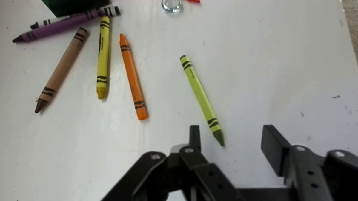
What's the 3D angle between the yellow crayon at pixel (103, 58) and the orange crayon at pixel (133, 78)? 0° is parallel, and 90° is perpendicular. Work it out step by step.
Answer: Ends: upper (105, 15); lower (101, 99)
Axis, lower to upper (right, down, forward): [-0.05, -0.95, 0.32]
Other ends: upper (121, 33); lower (143, 119)
Other axis, lower to upper: [-0.28, -0.90, 0.33]
Result: 13 deg.
